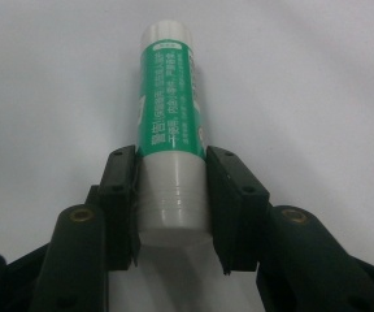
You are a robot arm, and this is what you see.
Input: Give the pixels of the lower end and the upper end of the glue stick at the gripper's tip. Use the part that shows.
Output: (175,246) and (166,21)
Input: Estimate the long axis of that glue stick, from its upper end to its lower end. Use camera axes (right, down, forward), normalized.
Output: x=0.06, y=0.88, z=-0.48
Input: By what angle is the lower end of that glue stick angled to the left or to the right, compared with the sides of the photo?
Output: 2 deg to the right
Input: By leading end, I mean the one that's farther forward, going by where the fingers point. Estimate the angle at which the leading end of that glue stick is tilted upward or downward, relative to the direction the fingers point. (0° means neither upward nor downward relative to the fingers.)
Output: 43 deg upward
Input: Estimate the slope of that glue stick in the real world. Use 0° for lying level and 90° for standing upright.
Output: 0 deg
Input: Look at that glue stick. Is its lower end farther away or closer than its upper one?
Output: closer
